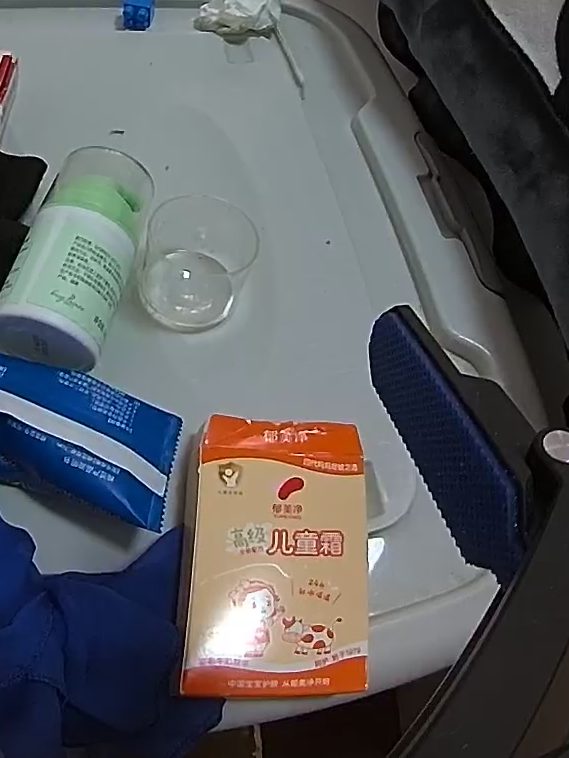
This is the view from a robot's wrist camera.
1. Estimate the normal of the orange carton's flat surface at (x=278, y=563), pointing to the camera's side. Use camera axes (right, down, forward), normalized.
[0.28, -0.49, -0.82]
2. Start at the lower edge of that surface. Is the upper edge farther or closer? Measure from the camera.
Farther.
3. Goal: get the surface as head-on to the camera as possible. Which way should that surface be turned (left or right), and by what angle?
Turn it left by 17 deg.
